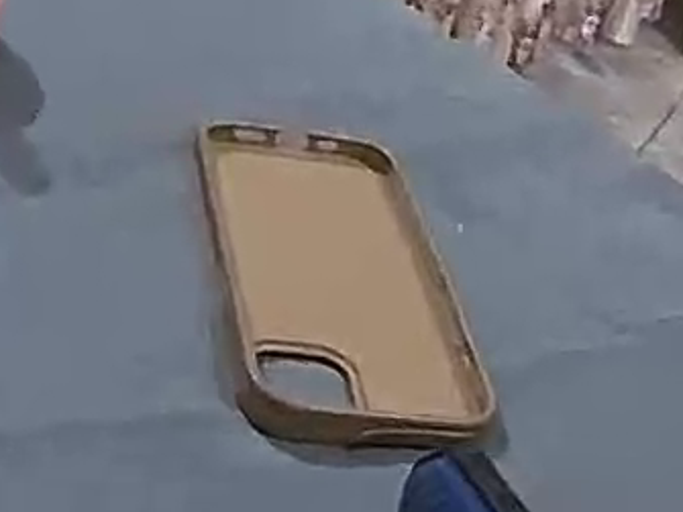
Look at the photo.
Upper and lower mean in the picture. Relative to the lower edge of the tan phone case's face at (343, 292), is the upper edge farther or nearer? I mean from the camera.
Farther
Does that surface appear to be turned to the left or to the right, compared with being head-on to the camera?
To the right
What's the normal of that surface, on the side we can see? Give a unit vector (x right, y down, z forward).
[0.26, -0.80, -0.54]
